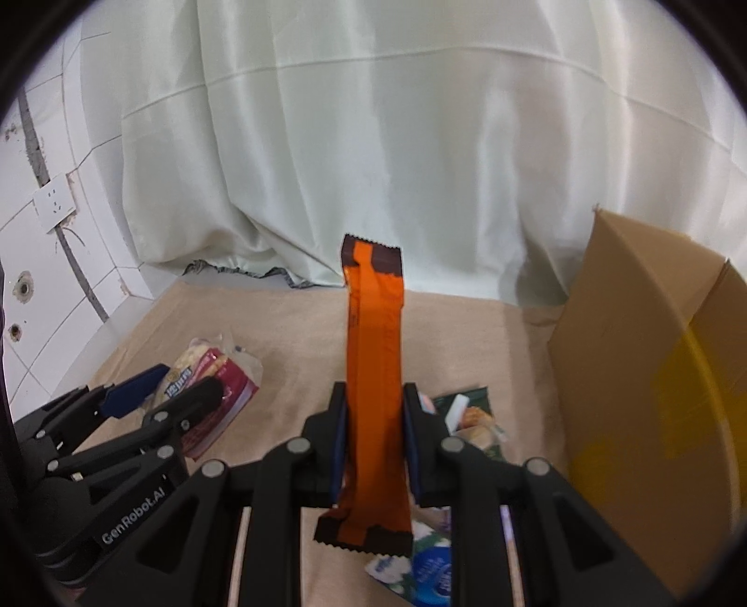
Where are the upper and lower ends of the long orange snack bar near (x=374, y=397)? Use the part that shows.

(x=374, y=235) and (x=373, y=557)

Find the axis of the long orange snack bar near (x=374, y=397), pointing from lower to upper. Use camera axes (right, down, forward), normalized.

[0.00, -0.82, 0.57]

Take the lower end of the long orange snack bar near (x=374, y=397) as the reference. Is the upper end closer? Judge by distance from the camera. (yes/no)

no

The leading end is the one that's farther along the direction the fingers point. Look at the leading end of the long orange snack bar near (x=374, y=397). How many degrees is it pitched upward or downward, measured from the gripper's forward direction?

43° upward

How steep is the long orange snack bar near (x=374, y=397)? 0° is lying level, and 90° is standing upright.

16°

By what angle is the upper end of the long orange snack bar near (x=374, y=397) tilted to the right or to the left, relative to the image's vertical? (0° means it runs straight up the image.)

0°

